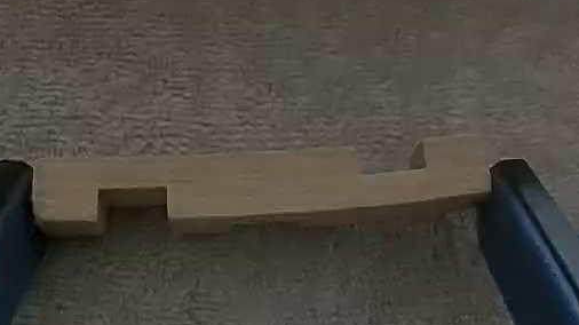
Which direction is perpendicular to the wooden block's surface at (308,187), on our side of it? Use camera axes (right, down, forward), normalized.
[0.06, -0.39, -0.92]
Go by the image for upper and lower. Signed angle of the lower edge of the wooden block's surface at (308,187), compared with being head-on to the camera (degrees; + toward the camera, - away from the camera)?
21
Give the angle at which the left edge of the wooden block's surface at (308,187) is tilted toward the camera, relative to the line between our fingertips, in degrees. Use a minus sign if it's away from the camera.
1
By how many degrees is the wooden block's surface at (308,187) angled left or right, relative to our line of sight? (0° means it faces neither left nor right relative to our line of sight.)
5° right.
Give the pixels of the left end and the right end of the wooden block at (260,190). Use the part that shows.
(33,181) and (488,185)
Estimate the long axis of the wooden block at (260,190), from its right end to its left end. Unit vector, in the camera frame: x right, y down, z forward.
[-1.00, 0.00, -0.04]
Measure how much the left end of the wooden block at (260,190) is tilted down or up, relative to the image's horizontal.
1° up.
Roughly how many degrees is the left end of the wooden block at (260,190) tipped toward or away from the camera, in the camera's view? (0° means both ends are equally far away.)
0°.
